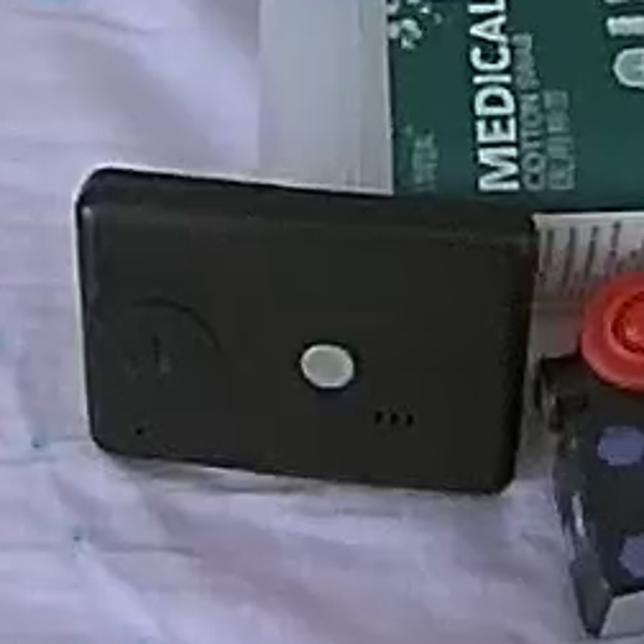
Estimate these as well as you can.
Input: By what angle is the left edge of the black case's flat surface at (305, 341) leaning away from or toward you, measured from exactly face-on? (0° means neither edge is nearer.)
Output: 10 degrees away
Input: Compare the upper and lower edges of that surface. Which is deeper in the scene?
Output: lower
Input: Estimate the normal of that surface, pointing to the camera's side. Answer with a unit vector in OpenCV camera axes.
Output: [-0.14, 0.57, -0.81]
